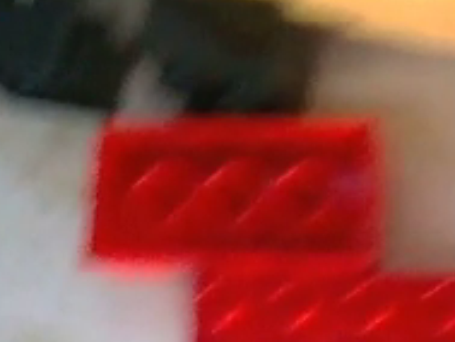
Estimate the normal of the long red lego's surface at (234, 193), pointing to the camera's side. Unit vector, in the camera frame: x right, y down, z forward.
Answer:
x=-0.31, y=-0.24, z=-0.92
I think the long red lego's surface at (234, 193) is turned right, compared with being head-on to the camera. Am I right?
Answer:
nope
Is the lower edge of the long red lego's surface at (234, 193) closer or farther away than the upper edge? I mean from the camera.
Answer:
closer
